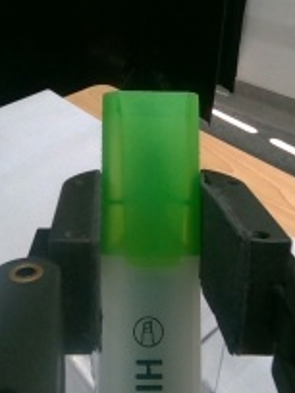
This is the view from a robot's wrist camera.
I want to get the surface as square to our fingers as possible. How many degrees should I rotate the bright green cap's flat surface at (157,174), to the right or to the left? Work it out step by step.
Normal (right, down, forward): (0.17, -0.03, -0.98)
Fingers: (-0.08, -0.34, 0.94)
Result: turn it 5 degrees left
